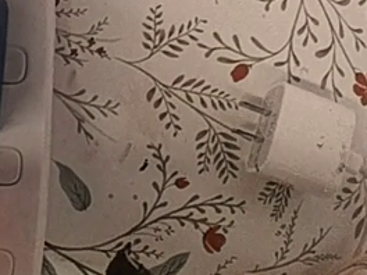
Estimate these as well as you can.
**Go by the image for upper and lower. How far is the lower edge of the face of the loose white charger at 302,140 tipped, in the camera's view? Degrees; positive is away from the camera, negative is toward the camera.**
-3

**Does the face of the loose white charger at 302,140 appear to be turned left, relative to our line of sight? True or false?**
False

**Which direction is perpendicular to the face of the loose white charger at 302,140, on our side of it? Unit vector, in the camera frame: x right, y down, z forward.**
x=0.25, y=-0.05, z=-0.97

